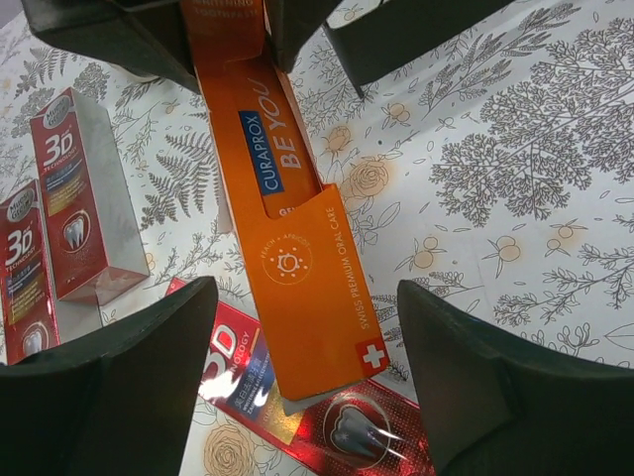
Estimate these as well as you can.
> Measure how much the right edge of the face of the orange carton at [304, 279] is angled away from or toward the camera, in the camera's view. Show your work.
Normal (right, down, forward): (0.04, -0.17, -0.98)
Result: 0 degrees
